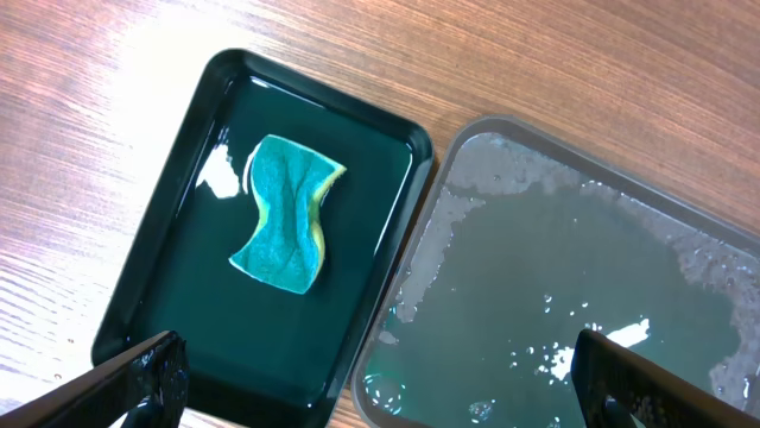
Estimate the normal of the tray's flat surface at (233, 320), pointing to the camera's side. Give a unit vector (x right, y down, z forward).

(0.12, 0.02, -0.99)

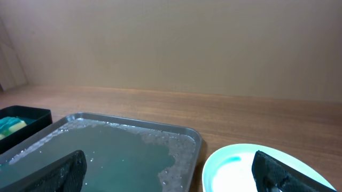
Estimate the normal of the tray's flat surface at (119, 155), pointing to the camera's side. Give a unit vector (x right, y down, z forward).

(-0.06, -0.91, -0.41)

